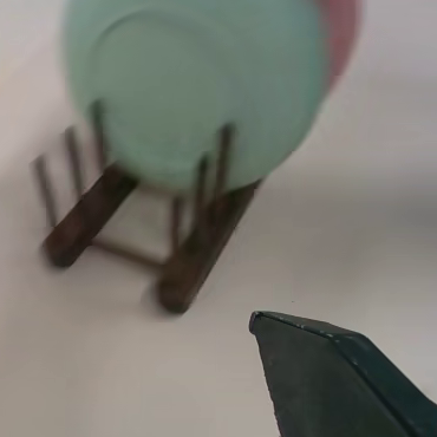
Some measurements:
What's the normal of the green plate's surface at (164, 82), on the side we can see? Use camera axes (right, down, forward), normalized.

[-0.28, 0.61, -0.75]

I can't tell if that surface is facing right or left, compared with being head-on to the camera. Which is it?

Left

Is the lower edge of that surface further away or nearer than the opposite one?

Further away

